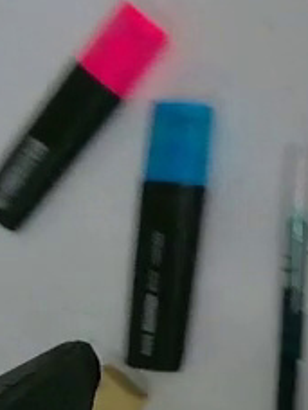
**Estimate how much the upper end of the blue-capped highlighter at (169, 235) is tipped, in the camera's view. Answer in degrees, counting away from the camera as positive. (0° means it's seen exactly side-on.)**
2

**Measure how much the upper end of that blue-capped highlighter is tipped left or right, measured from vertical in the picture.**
6 degrees right

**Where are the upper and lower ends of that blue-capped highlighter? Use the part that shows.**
(184, 99) and (154, 371)

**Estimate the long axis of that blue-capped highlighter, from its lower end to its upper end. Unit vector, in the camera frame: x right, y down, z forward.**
(0.12, -0.99, 0.08)

